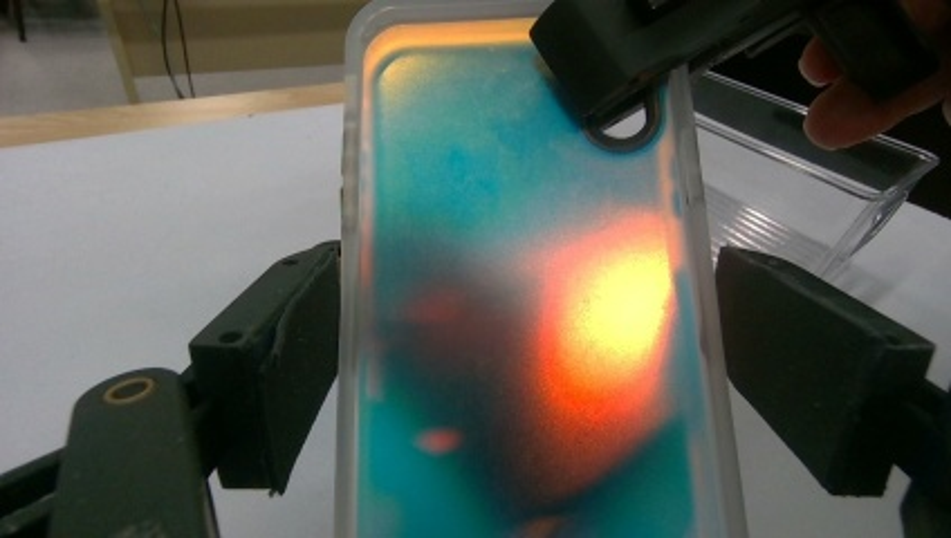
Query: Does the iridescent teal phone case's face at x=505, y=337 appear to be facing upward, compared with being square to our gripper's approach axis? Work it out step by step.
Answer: Normal (right, down, forward): x=-0.01, y=-0.27, z=-0.96
Fingers: x=0.00, y=-0.30, z=0.95
Result: yes
